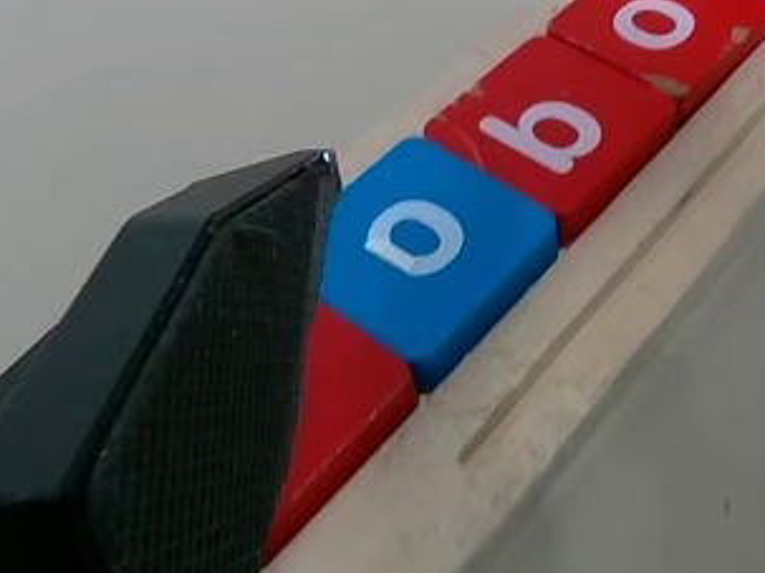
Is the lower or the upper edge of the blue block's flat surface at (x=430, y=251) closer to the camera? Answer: lower
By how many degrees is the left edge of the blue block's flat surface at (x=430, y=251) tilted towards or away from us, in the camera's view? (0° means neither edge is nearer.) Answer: 7 degrees away
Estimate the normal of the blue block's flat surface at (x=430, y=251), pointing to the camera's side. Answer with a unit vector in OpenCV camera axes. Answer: [-0.13, -0.58, -0.80]
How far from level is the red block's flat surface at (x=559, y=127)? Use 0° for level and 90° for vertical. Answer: 2 degrees
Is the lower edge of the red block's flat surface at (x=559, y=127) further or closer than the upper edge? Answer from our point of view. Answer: closer
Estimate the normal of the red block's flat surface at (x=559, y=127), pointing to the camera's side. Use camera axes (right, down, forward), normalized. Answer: [-0.13, -0.57, -0.81]
